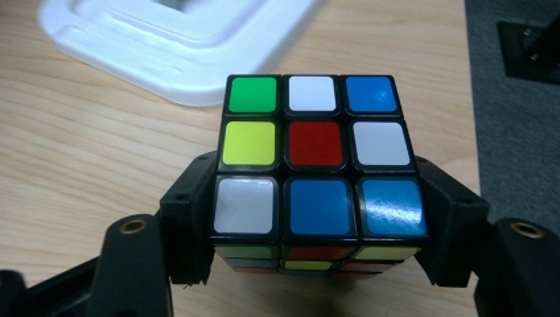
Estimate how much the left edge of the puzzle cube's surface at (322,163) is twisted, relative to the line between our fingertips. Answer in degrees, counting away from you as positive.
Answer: 0
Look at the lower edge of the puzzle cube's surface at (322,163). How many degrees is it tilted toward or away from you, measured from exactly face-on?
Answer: Toward by 25°
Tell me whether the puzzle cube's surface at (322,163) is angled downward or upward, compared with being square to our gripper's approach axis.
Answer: Up
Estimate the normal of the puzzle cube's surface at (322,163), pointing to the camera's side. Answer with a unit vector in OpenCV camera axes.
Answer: [0.01, -0.43, -0.90]
